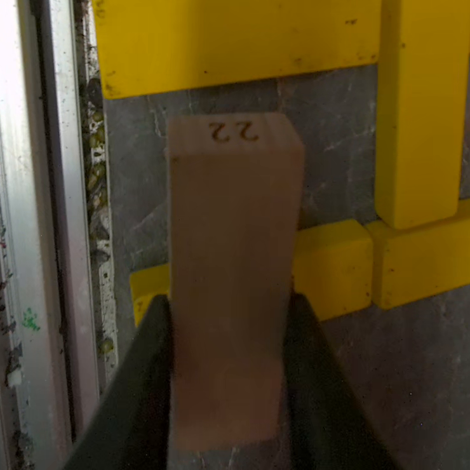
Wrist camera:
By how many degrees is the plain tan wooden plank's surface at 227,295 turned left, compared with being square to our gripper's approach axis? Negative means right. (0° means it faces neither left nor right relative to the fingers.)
-8
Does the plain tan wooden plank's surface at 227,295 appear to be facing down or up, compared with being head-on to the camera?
Down
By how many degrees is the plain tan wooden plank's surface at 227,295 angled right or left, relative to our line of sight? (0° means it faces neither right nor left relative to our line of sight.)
11° right
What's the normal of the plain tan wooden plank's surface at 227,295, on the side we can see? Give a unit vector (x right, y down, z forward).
x=0.16, y=0.58, z=-0.80
